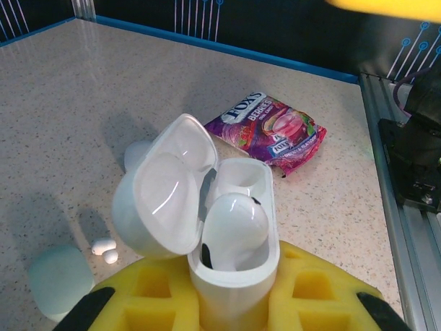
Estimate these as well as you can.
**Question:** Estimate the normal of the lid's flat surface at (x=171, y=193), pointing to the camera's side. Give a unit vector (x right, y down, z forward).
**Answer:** [0.79, -0.53, -0.31]

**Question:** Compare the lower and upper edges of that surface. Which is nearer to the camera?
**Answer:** lower

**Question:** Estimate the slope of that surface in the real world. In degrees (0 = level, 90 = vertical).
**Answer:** 47°

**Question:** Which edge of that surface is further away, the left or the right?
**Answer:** right

